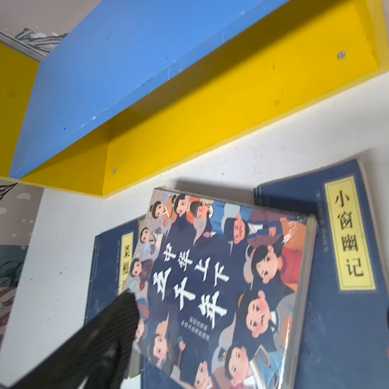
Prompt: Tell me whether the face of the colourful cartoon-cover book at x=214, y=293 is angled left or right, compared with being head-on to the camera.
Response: left

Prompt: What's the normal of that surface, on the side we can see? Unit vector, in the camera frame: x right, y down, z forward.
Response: (-0.70, -0.21, -0.68)

